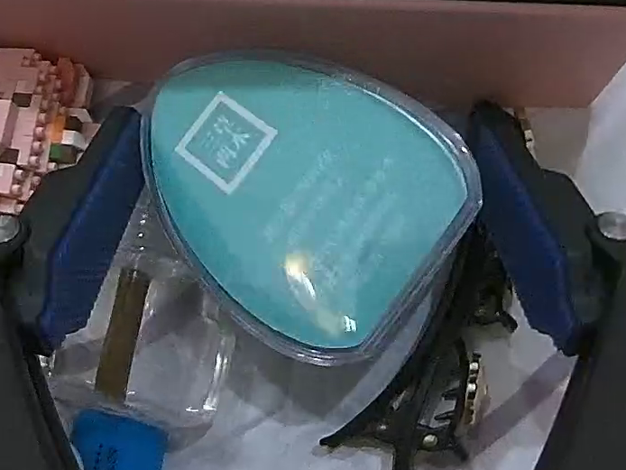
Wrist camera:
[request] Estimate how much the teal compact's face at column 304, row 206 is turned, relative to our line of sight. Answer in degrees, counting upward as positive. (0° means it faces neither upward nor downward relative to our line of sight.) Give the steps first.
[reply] Normal (right, down, forward): x=-0.16, y=-0.20, z=-0.97
Result: 15
